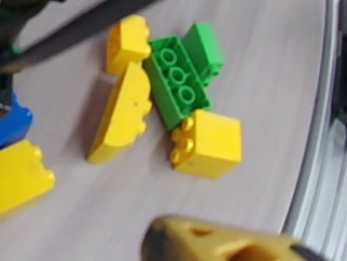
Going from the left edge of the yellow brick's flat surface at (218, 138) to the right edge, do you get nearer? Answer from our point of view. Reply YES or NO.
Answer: NO
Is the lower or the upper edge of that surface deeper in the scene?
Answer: The upper edge.
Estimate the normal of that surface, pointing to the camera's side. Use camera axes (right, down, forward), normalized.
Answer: [0.46, -0.40, -0.79]
